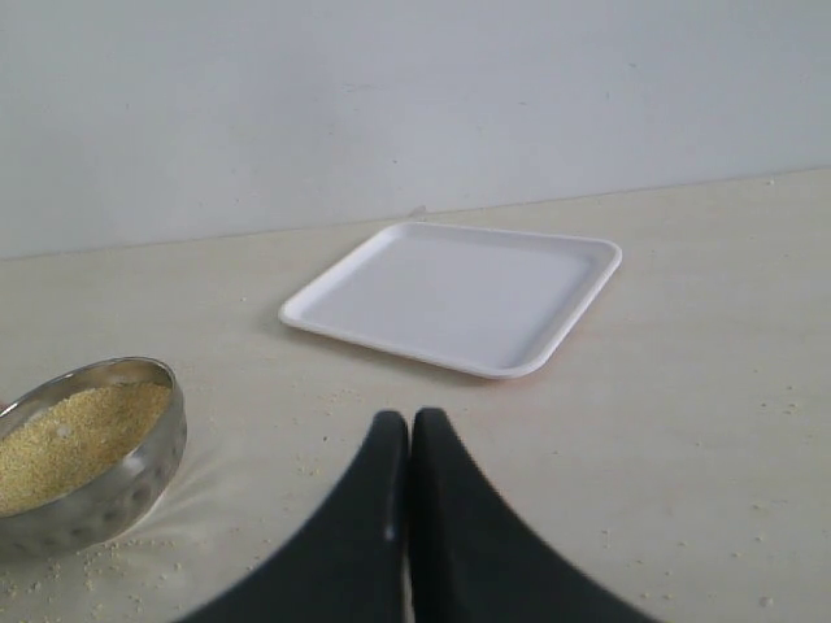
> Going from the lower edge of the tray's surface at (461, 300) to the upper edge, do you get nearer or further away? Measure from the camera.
Further away.
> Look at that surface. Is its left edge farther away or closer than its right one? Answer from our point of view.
Farther away.
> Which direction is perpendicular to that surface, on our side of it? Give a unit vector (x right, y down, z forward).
(-0.22, -0.83, -0.52)
